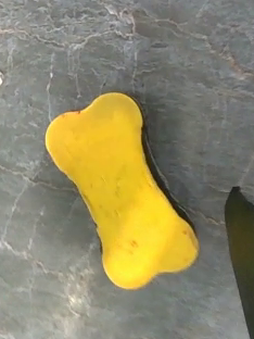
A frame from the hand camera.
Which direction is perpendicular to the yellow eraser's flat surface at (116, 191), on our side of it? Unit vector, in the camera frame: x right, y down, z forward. x=-0.05, y=0.18, z=-0.98
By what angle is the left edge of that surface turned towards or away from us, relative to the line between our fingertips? away by 5 degrees
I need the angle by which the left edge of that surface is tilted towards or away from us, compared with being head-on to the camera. away by 4 degrees
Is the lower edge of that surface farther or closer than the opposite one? farther
